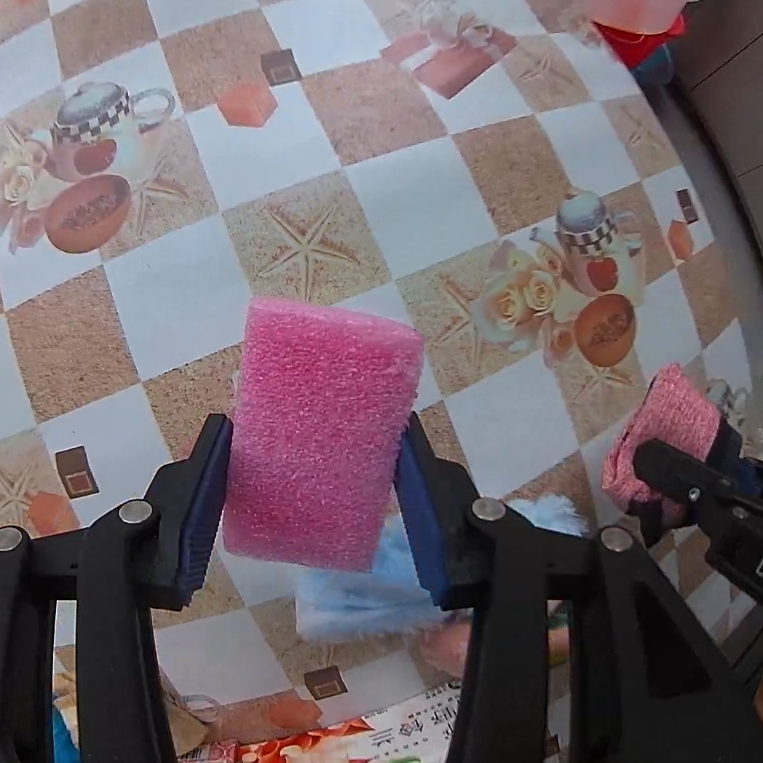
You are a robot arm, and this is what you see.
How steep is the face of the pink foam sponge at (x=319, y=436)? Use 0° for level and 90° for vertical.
10°.

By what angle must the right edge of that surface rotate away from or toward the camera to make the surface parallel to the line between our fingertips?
0°.

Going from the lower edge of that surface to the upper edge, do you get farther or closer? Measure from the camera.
Closer.

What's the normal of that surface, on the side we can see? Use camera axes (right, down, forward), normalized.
(0.17, 0.20, -0.97)

